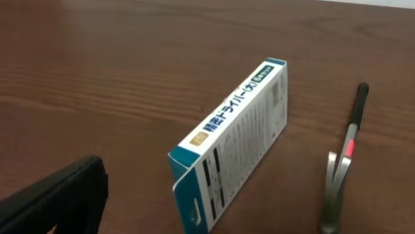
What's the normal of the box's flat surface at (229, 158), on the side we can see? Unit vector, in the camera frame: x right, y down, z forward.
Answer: x=0.79, y=0.31, z=-0.53
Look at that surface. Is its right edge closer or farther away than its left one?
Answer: farther away
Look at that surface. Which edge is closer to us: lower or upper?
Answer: upper
